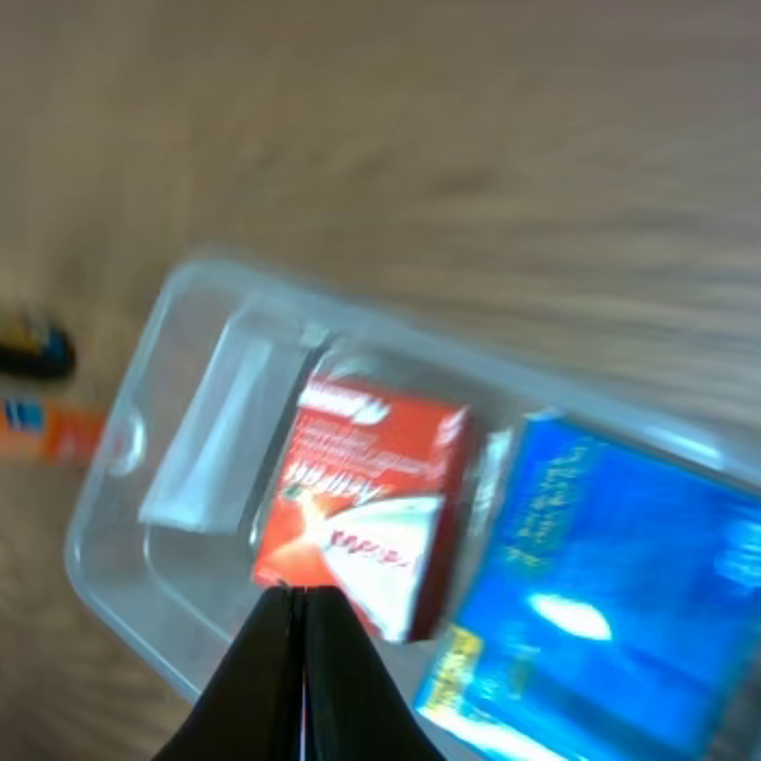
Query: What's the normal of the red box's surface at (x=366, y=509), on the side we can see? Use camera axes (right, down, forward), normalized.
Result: [-0.38, -0.11, -0.92]
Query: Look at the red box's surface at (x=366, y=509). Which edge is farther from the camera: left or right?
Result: left
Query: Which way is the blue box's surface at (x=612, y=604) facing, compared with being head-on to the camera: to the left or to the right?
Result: left
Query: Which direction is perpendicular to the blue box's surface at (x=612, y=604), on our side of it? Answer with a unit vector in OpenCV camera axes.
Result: [-0.42, -0.20, -0.88]
